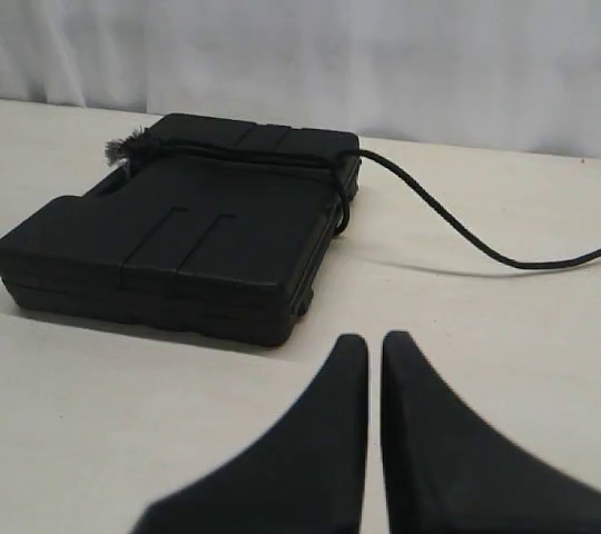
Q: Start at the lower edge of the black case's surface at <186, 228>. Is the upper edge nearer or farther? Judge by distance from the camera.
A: farther
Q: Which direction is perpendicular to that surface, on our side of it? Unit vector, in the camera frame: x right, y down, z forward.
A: x=-0.01, y=-0.80, z=-0.60
